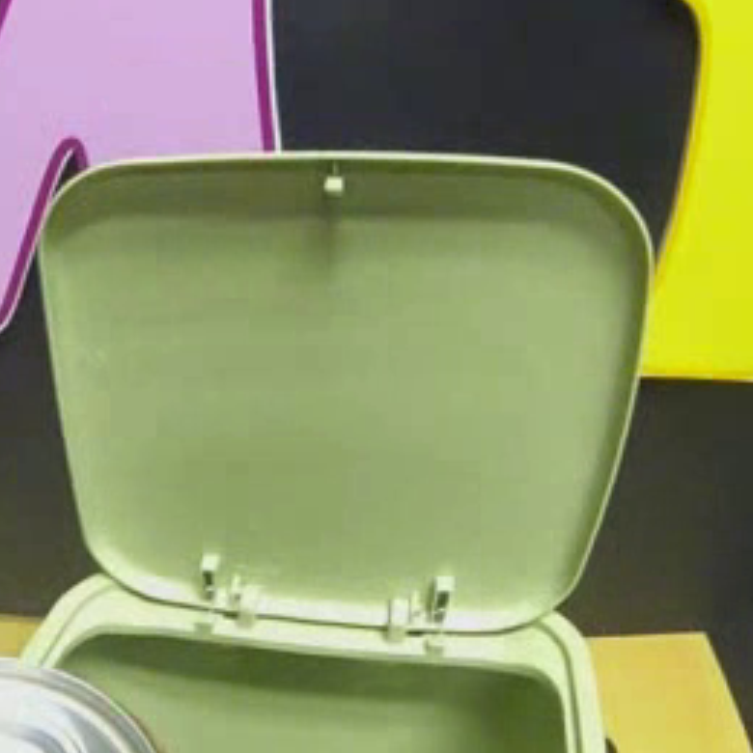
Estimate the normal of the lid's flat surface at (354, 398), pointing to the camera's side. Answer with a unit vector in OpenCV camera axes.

x=-0.08, y=0.48, z=-0.88

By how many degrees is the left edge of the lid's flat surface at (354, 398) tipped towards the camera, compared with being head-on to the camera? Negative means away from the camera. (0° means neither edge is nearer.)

-7

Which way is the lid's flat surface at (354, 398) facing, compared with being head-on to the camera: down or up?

down

